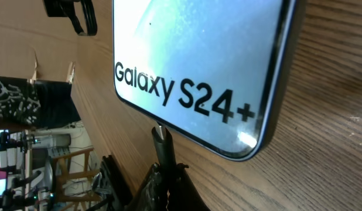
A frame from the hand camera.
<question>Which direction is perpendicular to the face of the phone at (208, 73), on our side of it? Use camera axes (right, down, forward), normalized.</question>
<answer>x=-0.71, y=0.12, z=-0.70</answer>
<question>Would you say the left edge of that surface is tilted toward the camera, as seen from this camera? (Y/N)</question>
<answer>N</answer>
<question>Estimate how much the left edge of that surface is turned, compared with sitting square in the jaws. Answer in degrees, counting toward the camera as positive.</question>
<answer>-47</answer>
